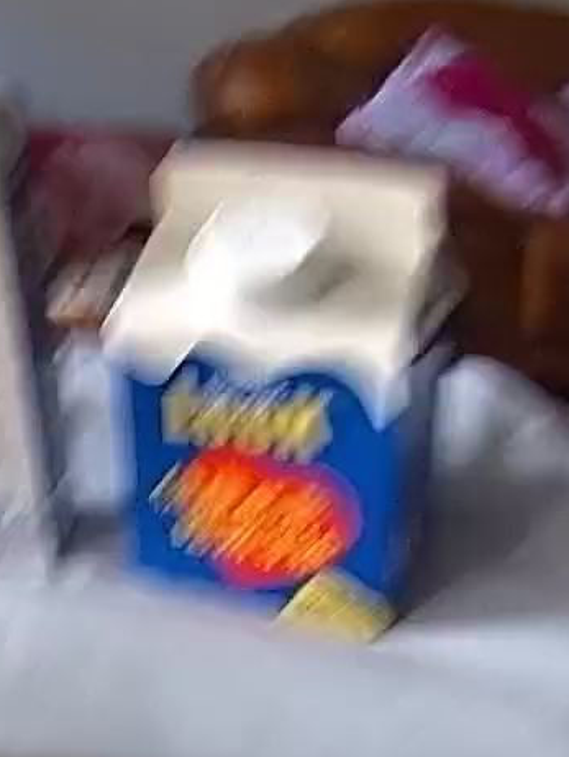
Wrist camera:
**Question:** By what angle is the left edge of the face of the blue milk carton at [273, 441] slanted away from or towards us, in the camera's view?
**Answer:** 20° away.

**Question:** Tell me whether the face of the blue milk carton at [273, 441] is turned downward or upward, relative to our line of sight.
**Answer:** Down.

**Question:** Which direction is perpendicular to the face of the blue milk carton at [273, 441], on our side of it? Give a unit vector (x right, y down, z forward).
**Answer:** (-0.30, 0.30, -0.91)

